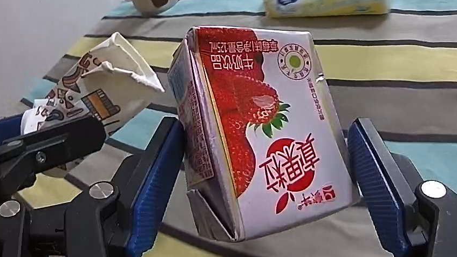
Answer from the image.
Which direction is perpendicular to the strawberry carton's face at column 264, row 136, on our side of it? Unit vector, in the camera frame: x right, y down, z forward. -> (0.27, -0.25, -0.93)
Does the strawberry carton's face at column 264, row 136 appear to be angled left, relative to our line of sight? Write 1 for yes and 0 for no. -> 0
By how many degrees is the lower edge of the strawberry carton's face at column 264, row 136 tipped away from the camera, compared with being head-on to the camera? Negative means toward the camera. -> -15
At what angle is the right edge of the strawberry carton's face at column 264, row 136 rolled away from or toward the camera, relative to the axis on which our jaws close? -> 21° away.
